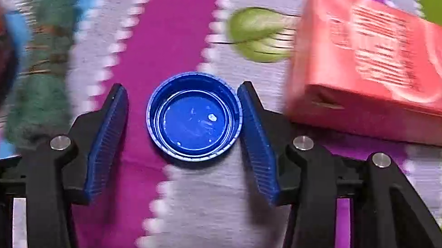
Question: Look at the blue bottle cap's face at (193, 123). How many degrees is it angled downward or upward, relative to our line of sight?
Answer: 11 degrees upward

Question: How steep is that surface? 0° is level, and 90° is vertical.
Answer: 7 degrees

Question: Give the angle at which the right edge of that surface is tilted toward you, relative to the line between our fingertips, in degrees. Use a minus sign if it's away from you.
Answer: 6

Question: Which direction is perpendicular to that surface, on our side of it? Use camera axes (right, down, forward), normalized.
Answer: x=0.03, y=-0.20, z=-0.98

